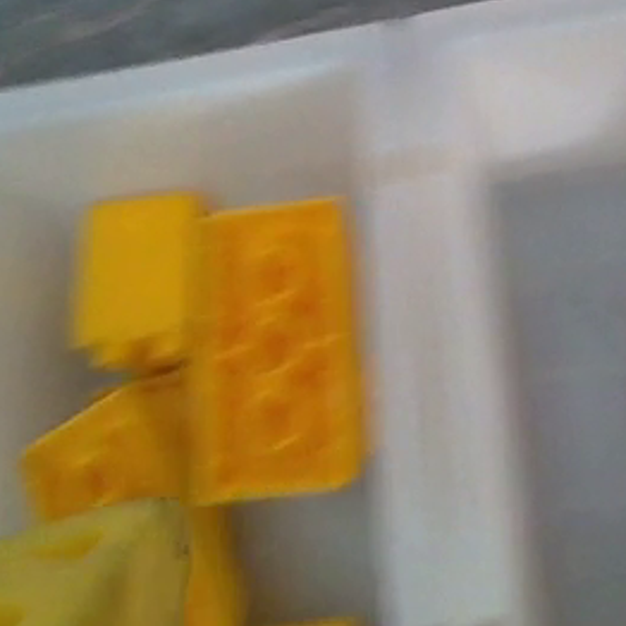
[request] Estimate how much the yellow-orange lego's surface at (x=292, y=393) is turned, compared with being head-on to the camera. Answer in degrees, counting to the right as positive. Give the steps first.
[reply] Normal (right, down, forward): x=-0.34, y=-0.24, z=-0.91
Result: -21
